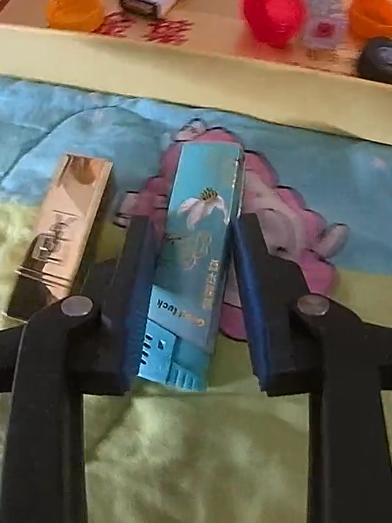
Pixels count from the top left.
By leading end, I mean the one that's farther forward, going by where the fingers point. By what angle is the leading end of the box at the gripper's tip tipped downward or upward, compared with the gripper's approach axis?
up by 41°
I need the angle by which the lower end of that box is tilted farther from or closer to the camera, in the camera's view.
closer by 15°
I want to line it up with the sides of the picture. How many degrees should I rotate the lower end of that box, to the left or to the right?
turn it right by 10°
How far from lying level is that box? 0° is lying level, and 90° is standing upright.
4°
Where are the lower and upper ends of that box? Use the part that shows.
[169, 387] and [213, 141]
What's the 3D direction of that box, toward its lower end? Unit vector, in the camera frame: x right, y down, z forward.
x=-0.16, y=0.95, z=-0.25
